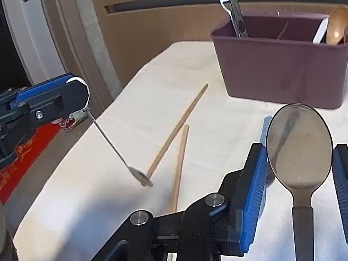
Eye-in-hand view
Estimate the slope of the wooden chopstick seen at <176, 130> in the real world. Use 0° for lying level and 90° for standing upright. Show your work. Ends: lower <147, 177>; upper <207, 84>
Axis, upper to lower (right, down, forward): (-0.49, 0.72, -0.50)
Up: (-0.36, -0.70, -0.62)
Result: 1°
